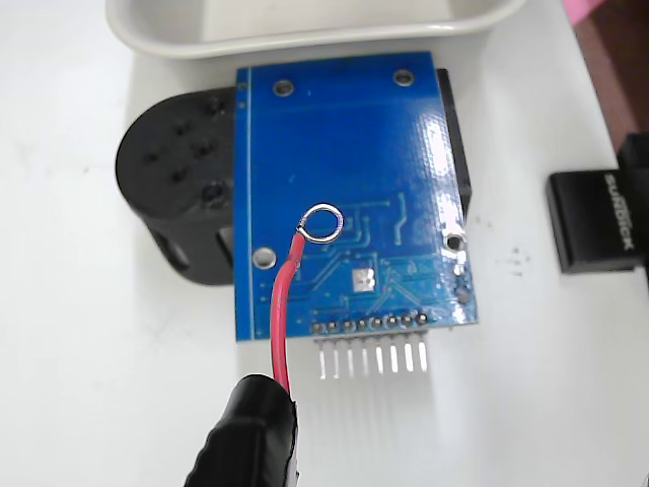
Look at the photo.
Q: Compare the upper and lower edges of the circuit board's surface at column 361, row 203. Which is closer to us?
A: lower
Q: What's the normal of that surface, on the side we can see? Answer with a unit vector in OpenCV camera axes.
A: x=-0.09, y=-0.44, z=-0.89
